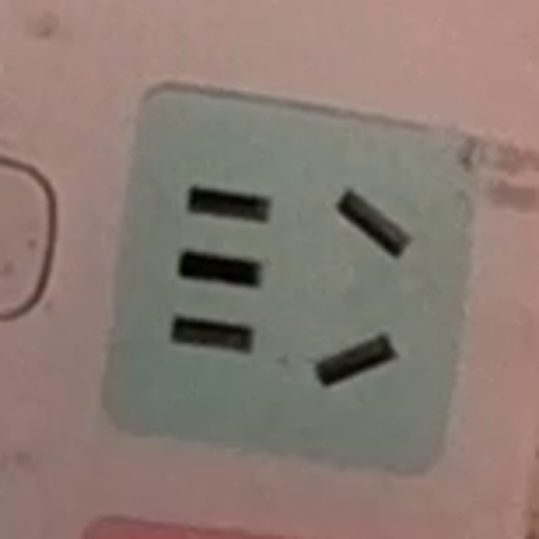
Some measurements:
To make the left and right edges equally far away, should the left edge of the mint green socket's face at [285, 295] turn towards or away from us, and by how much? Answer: turn it away from us by 10 degrees
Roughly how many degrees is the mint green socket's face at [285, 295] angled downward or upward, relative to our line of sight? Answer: upward by 3 degrees
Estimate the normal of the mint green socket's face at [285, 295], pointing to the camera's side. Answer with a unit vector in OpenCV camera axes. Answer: [0.17, -0.07, -0.98]
